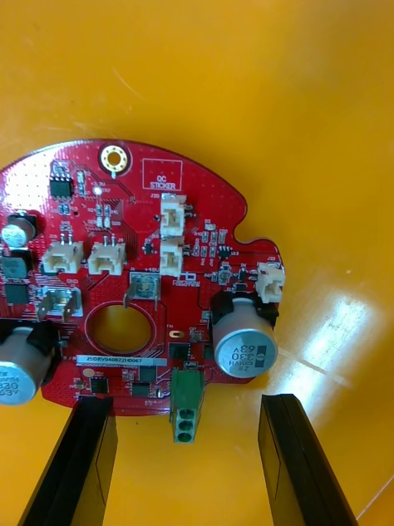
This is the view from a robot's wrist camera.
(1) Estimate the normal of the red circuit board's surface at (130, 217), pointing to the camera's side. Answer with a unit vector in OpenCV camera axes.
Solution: x=0.03, y=0.45, z=-0.89
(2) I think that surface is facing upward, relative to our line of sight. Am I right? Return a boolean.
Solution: false
